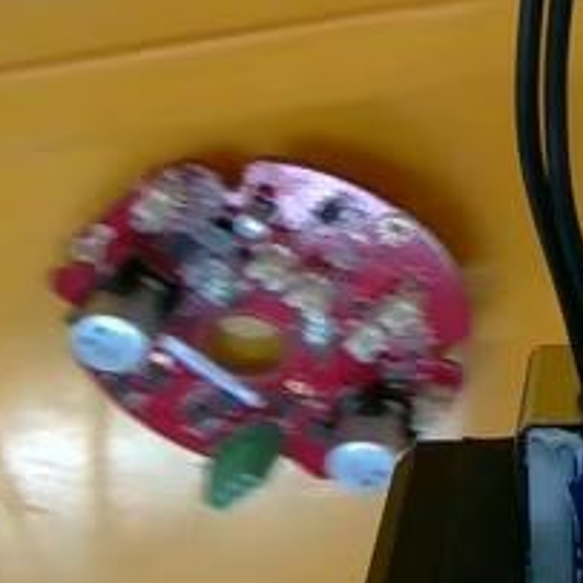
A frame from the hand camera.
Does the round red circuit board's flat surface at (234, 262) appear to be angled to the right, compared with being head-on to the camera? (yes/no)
no
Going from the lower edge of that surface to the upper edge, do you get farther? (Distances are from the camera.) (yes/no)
no
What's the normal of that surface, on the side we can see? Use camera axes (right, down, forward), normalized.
[-0.22, 0.66, -0.72]
